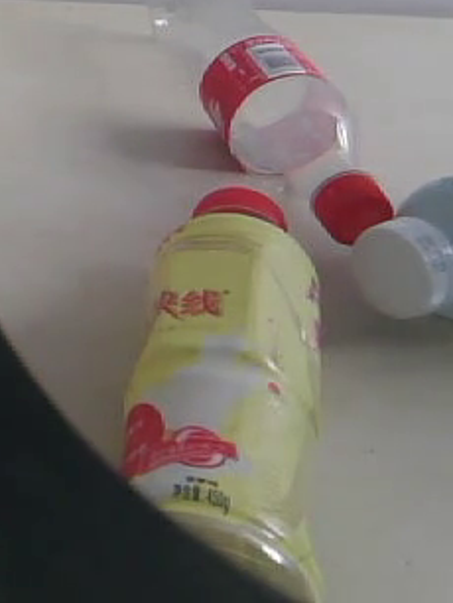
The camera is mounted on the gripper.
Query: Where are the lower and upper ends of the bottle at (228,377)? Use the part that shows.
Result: (220,586) and (236,188)
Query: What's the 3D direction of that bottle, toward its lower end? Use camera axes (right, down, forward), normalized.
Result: (-0.05, 0.63, -0.78)
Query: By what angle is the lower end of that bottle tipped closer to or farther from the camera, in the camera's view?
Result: closer by 49 degrees
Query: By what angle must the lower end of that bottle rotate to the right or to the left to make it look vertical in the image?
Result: turn it right by 2 degrees
